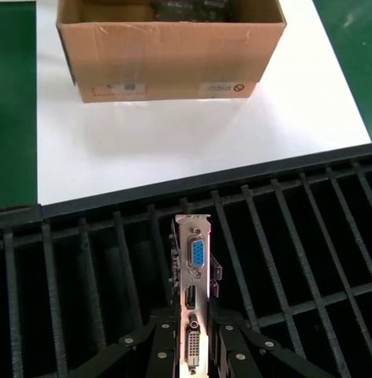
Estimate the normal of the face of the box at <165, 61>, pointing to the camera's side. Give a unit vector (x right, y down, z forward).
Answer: [0.11, 0.93, -0.36]
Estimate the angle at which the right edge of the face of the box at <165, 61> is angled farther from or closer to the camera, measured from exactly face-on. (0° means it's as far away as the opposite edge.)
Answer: 6 degrees farther from the camera.
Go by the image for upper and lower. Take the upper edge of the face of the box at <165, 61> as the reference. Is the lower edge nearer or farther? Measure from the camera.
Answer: Farther.
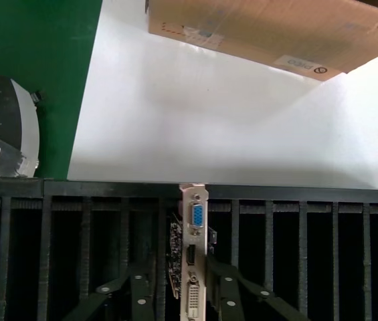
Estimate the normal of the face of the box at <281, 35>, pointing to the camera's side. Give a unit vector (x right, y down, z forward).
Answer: [-0.22, 0.97, -0.11]
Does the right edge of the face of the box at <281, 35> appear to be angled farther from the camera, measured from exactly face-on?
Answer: No.
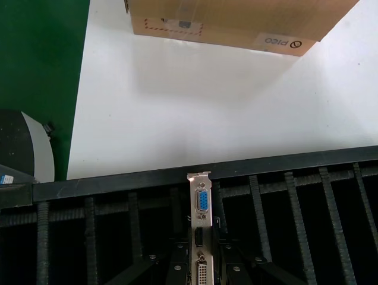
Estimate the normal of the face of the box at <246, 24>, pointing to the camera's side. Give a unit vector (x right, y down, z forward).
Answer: [-0.07, 0.97, -0.25]
